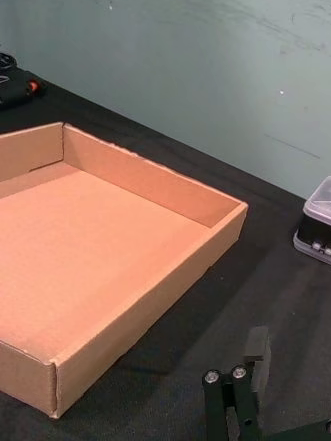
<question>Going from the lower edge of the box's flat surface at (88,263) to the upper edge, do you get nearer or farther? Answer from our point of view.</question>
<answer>farther</answer>
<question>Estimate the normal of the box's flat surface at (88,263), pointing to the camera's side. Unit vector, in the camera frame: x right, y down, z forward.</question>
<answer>x=0.12, y=-0.82, z=-0.56</answer>
